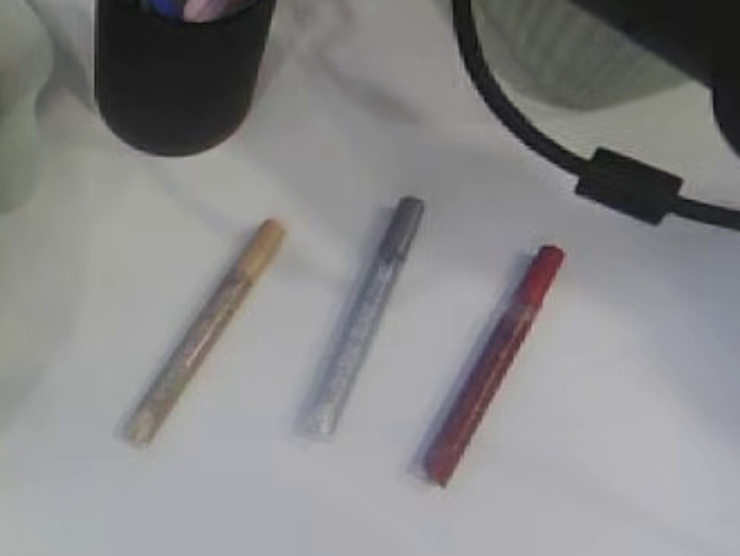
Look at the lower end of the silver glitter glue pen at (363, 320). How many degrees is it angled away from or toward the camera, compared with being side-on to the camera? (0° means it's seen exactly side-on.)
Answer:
26 degrees toward
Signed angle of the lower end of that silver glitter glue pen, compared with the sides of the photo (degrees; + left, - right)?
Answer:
23
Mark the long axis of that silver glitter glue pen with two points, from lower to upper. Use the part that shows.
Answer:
(314, 436) and (415, 198)
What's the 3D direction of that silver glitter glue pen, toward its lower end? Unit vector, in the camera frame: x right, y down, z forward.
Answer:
[-0.33, 0.82, -0.47]
